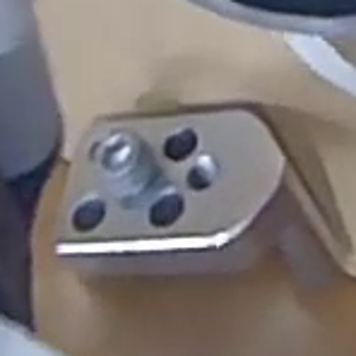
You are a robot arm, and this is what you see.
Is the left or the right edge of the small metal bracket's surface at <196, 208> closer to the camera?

right

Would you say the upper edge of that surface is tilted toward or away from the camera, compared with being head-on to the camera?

away

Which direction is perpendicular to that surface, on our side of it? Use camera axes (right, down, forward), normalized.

x=-0.35, y=-0.37, z=-0.86

